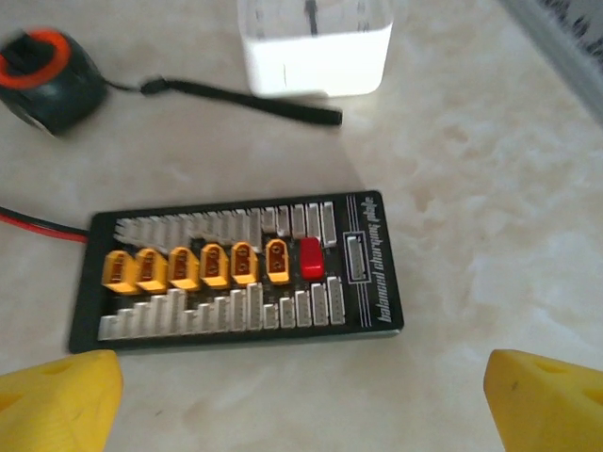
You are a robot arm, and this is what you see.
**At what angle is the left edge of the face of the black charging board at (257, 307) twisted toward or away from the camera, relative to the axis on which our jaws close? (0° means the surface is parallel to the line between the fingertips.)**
4° away

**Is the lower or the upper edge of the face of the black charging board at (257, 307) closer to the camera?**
lower

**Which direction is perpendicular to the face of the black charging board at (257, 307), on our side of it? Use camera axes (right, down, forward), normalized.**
x=-0.06, y=-0.38, z=-0.92

